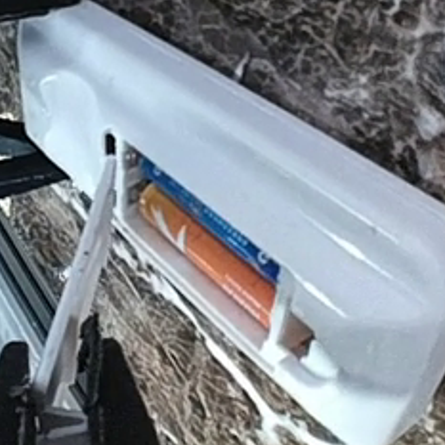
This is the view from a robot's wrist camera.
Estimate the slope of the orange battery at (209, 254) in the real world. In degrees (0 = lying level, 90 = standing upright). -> 4 degrees
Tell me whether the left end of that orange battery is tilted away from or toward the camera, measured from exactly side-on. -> away
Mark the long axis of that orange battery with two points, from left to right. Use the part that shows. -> (141, 193) and (278, 314)
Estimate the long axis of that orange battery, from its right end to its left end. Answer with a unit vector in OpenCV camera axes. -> [-0.61, -0.50, 0.61]
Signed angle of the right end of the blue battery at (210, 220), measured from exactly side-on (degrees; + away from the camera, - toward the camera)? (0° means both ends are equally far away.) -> -40
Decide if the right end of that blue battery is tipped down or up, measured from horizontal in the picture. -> down
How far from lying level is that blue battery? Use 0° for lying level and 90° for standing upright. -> 4 degrees
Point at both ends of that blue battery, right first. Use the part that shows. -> (279, 278) and (141, 162)
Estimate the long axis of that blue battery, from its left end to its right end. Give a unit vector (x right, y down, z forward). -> [0.60, 0.50, -0.62]
